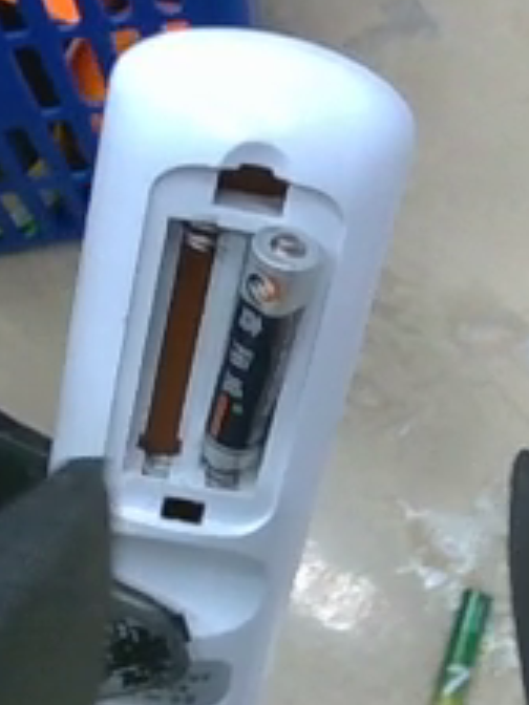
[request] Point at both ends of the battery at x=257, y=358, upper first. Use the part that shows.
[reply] x=294, y=229 and x=221, y=487
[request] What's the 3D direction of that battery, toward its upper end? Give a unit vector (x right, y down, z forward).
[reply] [0.23, -0.82, -0.53]
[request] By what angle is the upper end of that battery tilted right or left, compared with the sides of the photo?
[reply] right by 16°
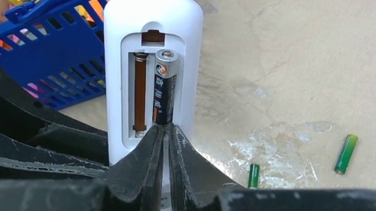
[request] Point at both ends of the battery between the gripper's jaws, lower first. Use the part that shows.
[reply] x=161, y=125 and x=167, y=49
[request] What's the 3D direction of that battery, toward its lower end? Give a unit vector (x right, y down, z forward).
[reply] [-0.11, 0.86, 0.50]
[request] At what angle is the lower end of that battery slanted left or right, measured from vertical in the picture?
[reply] left by 5°
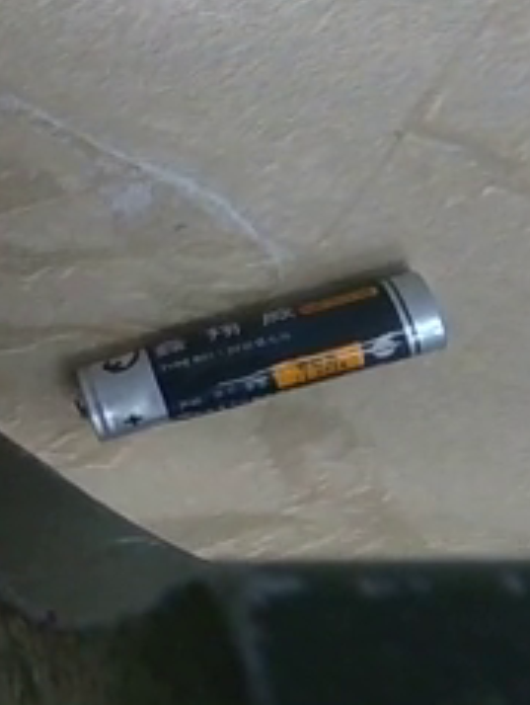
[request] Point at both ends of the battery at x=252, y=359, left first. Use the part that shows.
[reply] x=80, y=406 and x=439, y=306
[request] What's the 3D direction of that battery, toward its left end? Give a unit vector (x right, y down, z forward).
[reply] [-0.95, 0.30, -0.06]
